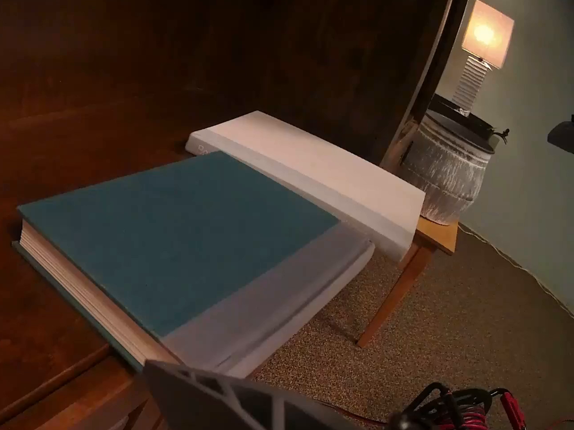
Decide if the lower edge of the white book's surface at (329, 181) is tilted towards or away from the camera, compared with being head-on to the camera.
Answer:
towards the camera
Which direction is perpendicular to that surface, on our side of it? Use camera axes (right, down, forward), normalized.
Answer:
[0.41, -0.81, -0.41]
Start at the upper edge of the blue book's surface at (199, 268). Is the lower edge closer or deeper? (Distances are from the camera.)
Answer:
closer
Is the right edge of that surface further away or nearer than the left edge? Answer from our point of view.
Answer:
further away
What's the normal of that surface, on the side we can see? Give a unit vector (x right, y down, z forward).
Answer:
[0.42, -0.81, -0.41]
